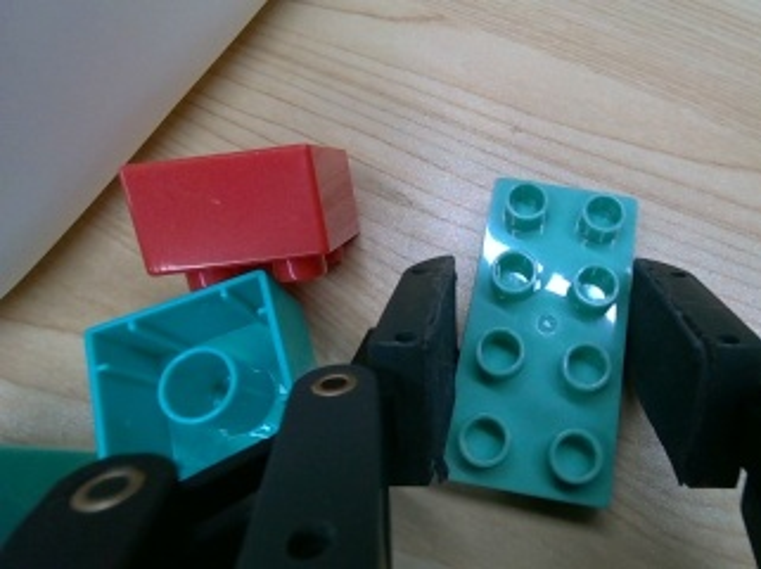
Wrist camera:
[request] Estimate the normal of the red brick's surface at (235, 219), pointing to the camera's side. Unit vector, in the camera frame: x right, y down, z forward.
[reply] x=-0.13, y=0.22, z=-0.97
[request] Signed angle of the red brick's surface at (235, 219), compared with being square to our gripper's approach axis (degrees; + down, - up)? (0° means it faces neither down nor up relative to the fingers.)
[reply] -5
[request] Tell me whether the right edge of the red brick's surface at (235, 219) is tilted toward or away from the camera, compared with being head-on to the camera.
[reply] toward
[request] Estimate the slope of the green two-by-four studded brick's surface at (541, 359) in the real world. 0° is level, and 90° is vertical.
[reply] 0°
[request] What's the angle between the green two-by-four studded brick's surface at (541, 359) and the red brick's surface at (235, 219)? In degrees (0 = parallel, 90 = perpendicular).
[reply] 32°
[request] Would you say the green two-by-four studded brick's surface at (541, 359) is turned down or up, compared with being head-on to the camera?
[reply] up
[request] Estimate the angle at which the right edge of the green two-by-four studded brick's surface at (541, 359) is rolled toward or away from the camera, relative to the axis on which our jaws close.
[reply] 0°
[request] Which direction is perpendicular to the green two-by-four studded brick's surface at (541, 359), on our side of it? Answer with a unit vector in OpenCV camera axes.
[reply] x=-0.20, y=-0.34, z=-0.92
